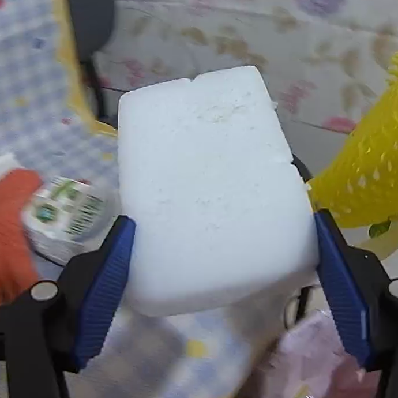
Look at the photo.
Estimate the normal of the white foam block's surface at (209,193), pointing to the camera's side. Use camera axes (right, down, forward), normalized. x=-0.17, y=-0.47, z=-0.87
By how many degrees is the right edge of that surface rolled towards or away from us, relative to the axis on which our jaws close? Towards by 7°.
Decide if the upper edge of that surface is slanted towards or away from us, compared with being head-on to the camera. Away.
